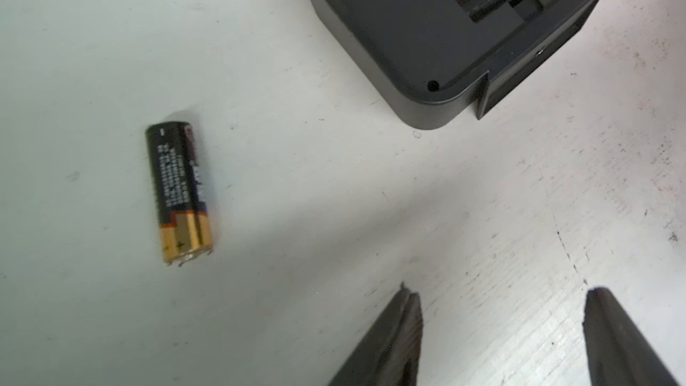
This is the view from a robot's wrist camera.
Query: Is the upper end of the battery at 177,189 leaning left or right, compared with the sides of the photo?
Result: Left
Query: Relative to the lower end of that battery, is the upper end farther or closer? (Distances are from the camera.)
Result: Farther
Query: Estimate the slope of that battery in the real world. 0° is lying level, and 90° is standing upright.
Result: 1°
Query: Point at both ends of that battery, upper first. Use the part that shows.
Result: 166,121 and 188,259
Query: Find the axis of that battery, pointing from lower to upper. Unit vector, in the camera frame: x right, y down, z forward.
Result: x=-0.28, y=-0.95, z=0.13
